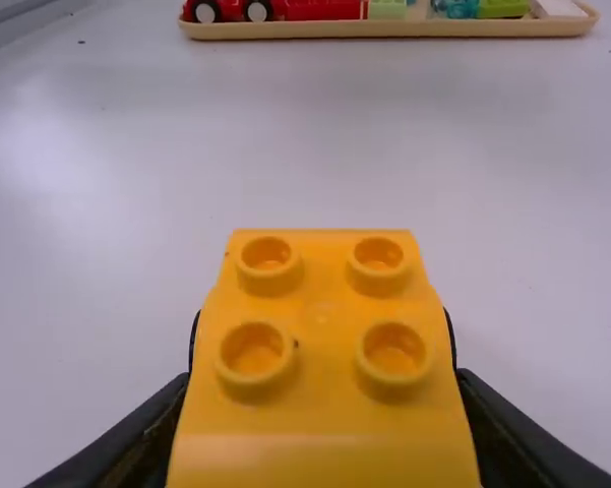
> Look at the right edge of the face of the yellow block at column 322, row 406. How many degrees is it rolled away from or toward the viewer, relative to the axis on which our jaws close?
away by 5 degrees
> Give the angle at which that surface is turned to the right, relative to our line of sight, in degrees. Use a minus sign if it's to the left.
4
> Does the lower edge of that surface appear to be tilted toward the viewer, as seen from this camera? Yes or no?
yes
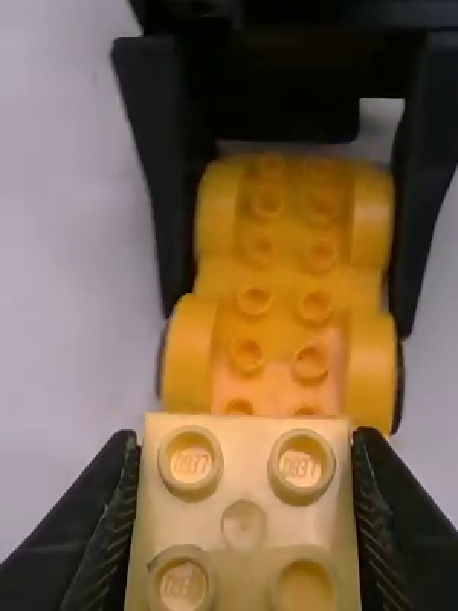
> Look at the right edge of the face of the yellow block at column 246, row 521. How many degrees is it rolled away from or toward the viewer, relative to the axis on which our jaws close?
toward by 1 degree
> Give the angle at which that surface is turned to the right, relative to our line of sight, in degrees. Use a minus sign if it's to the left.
0
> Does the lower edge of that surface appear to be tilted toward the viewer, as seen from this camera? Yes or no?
yes
